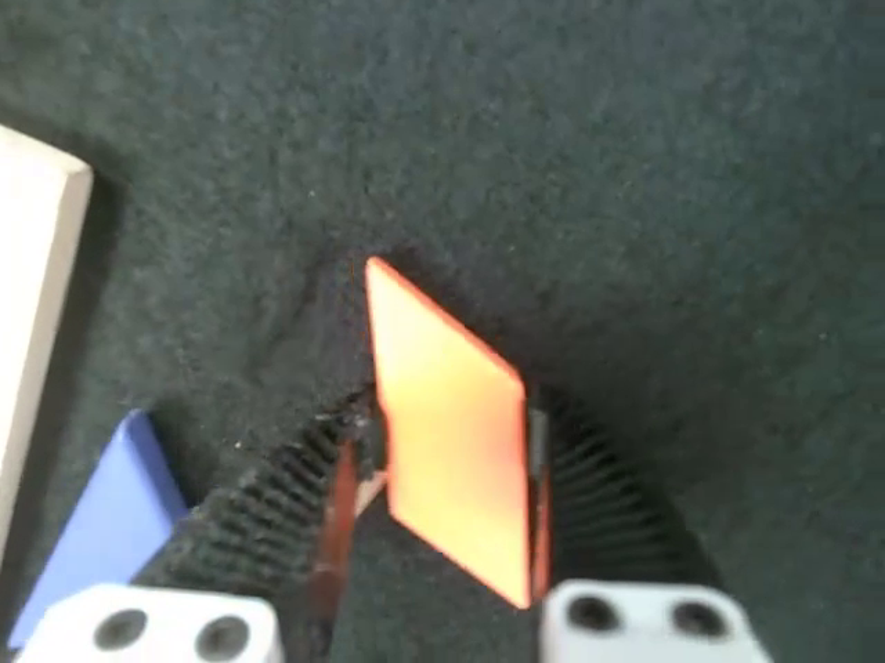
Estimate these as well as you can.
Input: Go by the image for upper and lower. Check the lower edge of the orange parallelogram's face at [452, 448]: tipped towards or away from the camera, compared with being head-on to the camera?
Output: away
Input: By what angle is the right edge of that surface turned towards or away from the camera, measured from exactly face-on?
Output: towards by 14°
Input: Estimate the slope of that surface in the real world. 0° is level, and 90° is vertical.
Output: 13°
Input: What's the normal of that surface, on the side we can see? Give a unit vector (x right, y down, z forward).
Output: x=-0.22, y=0.39, z=-0.89
